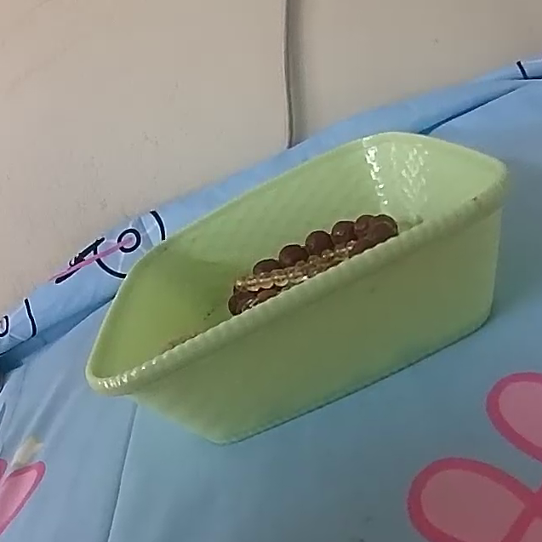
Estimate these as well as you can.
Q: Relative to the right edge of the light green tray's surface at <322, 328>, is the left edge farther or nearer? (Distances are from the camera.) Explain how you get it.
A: Normal (right, down, forward): (0.24, 0.58, -0.78)
Result: nearer
